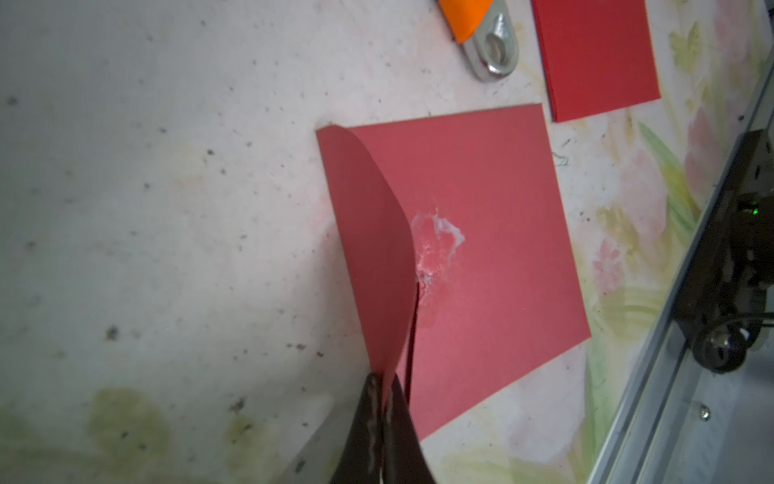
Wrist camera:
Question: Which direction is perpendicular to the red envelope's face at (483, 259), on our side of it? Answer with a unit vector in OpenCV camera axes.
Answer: (0.43, 0.02, -0.90)

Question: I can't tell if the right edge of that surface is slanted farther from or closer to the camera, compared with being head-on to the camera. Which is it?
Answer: Farther from the camera.

